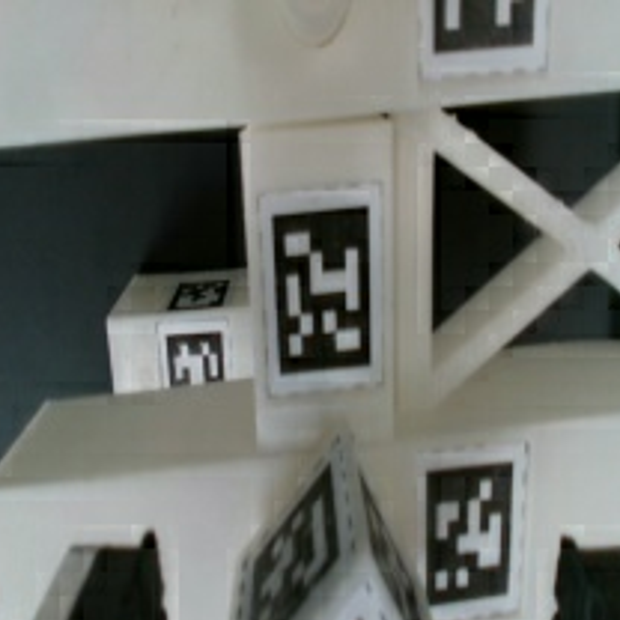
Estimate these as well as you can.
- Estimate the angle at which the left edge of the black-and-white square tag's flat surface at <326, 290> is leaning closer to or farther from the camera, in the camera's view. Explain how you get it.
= Normal (right, down, forward): (0.01, 0.25, -0.97)
Result: Closer by 3 deg
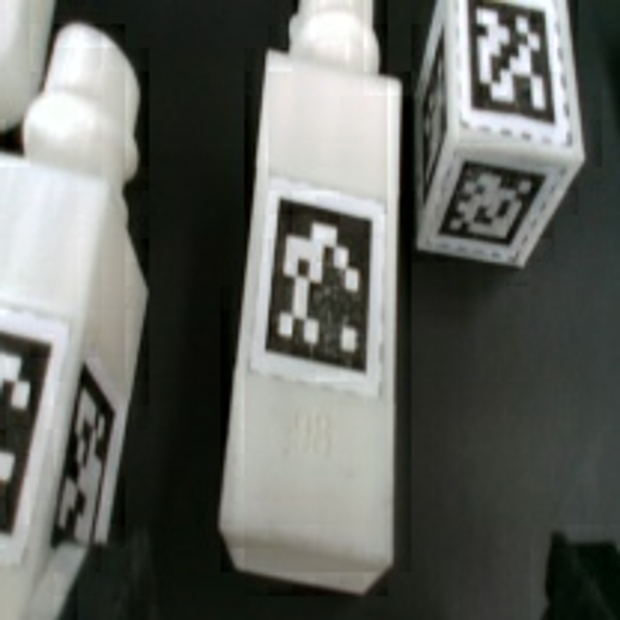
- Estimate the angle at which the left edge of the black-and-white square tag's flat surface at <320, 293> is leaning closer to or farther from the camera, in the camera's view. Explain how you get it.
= Normal (right, down, forward): (0.06, -0.44, -0.89)
Result: Closer by 5 deg
